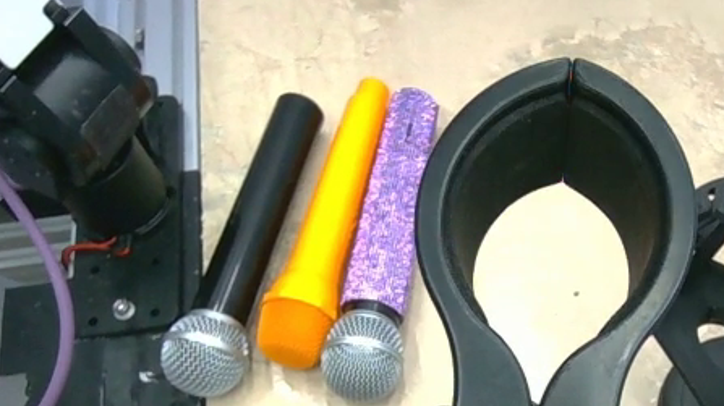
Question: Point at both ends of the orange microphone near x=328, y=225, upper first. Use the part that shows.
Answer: x=377, y=79 and x=281, y=365

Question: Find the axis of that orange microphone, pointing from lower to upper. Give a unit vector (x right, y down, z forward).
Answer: [0.25, -0.74, 0.63]

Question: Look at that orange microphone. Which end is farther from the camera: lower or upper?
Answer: the upper end

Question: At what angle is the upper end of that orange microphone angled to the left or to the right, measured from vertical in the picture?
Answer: 19° to the right

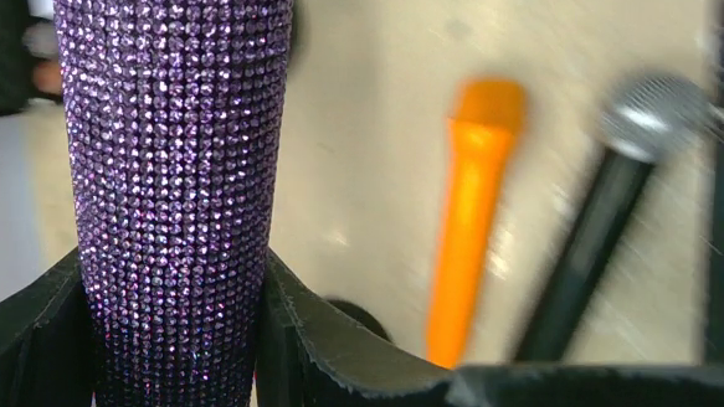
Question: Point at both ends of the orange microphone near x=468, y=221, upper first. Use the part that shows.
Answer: x=493, y=78 and x=442, y=366

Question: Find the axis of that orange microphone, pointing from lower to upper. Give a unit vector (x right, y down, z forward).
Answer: [0.09, -0.91, -0.40]

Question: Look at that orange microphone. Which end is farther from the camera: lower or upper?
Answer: the lower end

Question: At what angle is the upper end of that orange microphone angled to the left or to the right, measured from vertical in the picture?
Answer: 10° to the right

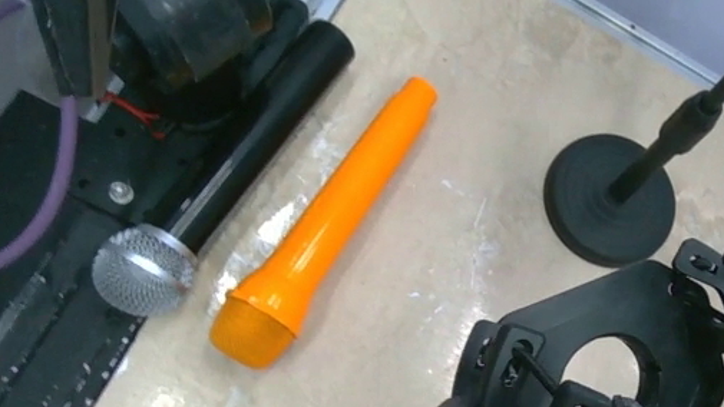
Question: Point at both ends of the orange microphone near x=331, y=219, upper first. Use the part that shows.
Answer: x=428, y=83 and x=233, y=358

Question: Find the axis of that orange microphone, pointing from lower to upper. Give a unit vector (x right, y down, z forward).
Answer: [0.51, -0.73, 0.45]

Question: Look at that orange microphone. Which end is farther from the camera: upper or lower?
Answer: the upper end

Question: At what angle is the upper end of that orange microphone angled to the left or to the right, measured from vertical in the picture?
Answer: 35° to the right

